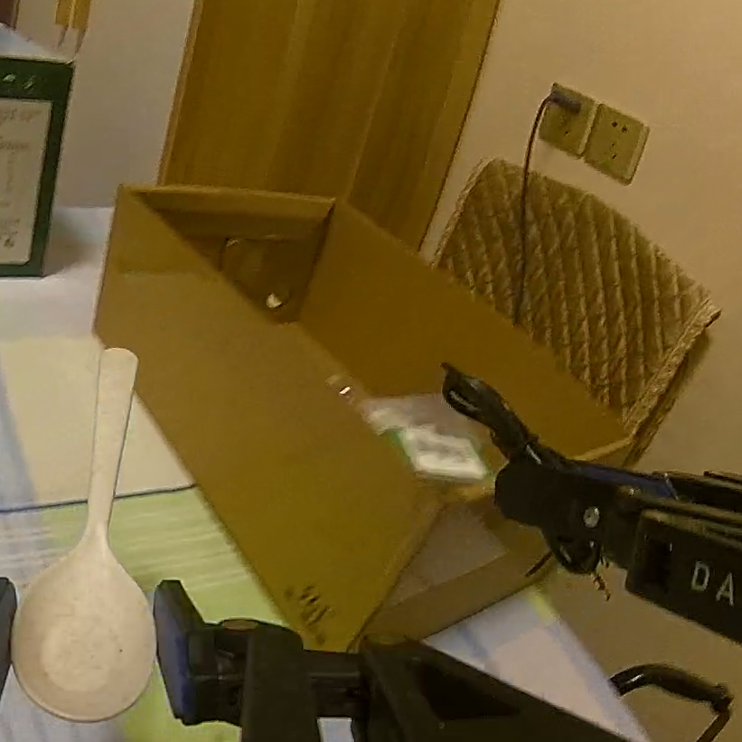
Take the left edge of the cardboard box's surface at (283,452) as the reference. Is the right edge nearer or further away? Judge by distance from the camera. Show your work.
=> Normal (right, down, forward): x=-0.70, y=0.09, z=-0.71
Result: nearer
